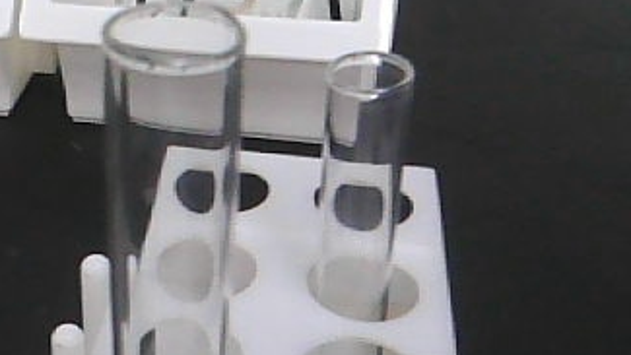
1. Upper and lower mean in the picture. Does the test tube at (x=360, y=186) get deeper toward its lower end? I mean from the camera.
yes
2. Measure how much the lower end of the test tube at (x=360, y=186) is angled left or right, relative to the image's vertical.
2° left
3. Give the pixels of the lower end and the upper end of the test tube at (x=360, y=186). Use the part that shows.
(x=354, y=319) and (x=366, y=52)
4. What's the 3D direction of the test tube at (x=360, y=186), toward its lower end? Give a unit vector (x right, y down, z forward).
x=-0.01, y=0.81, z=0.59
